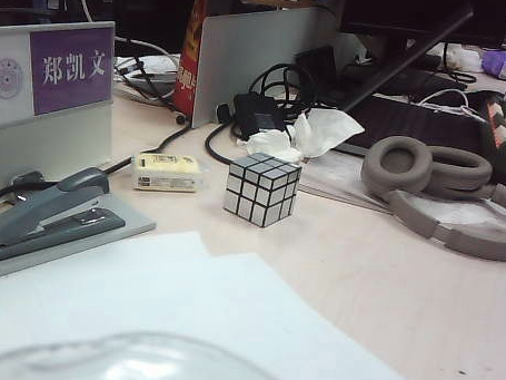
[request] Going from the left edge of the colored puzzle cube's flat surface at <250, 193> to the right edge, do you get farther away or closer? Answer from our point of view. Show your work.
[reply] Normal (right, down, forward): x=-0.54, y=0.22, z=-0.81
Result: Closer.
